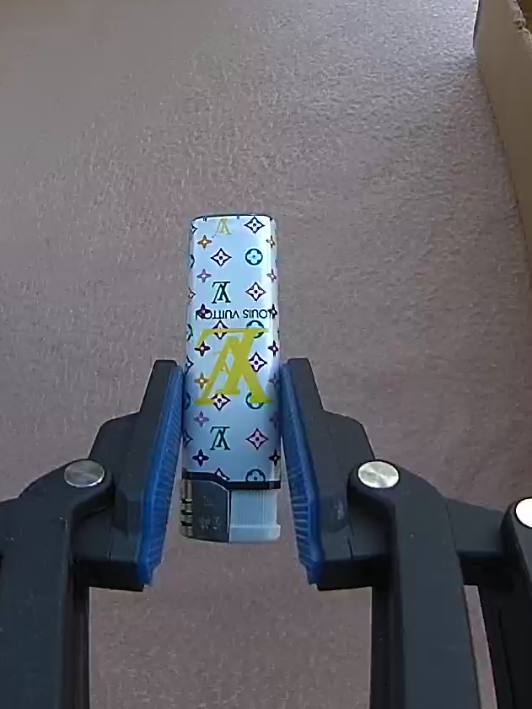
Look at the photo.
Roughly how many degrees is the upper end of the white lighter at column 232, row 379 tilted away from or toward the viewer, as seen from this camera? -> 9° away from the viewer
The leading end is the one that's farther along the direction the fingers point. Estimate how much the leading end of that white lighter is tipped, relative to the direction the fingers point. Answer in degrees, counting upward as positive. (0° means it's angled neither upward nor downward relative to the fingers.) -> 52
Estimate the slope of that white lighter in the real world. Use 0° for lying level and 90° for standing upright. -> 7°
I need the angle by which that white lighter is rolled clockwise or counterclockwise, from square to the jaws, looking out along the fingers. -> 0°
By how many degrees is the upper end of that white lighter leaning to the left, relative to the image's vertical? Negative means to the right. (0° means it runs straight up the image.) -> 0
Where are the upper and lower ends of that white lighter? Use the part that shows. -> column 232, row 214 and column 232, row 542
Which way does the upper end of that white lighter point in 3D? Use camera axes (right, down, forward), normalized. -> (-0.02, -0.98, 0.18)
